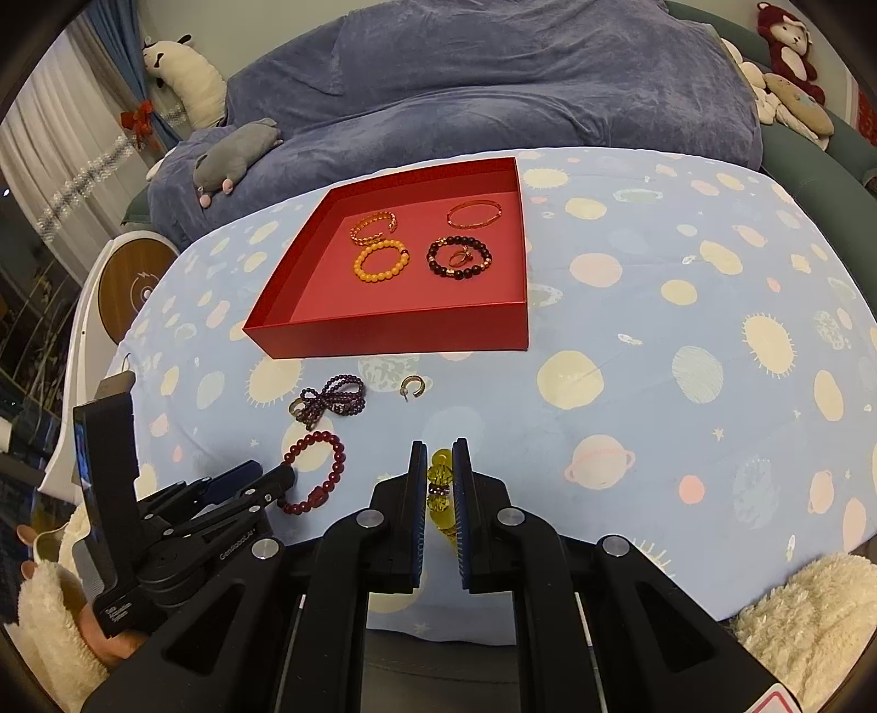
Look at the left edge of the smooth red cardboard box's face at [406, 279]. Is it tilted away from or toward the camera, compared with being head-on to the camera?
Away
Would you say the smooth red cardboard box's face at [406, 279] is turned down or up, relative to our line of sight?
Up
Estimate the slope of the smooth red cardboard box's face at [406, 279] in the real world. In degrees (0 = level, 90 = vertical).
1°
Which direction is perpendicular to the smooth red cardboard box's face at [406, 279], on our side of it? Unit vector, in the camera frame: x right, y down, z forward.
(-0.24, -0.55, -0.80)
